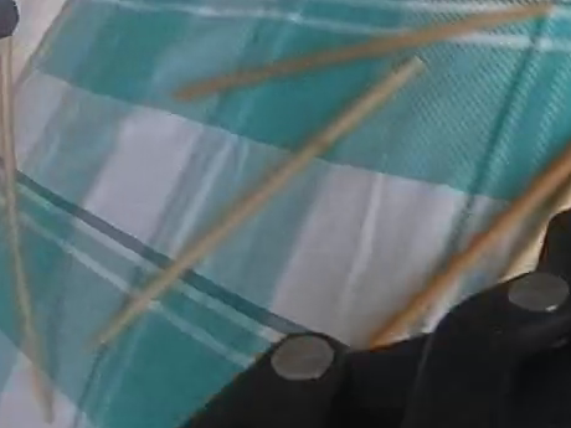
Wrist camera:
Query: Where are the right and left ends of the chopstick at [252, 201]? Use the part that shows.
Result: [419, 59] and [93, 344]
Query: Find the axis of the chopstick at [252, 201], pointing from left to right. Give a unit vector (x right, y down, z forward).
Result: x=0.73, y=-0.63, z=-0.26
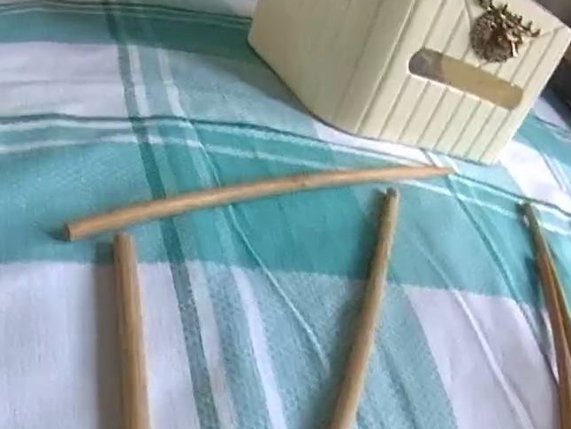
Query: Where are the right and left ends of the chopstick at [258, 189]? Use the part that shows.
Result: [452, 170] and [65, 231]
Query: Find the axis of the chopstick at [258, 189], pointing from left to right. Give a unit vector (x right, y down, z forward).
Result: x=0.75, y=-0.17, z=0.64
